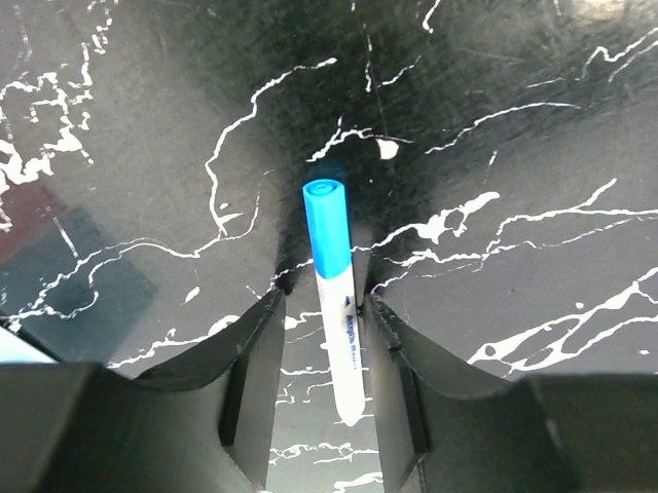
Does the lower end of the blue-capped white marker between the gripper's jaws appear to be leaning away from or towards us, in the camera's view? Away
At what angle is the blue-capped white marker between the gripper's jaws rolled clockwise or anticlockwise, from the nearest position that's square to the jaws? Anticlockwise by 6 degrees
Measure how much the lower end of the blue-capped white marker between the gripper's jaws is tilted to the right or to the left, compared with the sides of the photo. Right by 7 degrees
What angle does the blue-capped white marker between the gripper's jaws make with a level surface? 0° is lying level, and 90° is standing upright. 1 degree
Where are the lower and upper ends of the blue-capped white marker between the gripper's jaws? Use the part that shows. (352, 425) and (323, 179)
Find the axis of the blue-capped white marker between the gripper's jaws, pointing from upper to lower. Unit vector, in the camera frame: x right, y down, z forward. [0.10, 0.79, 0.61]
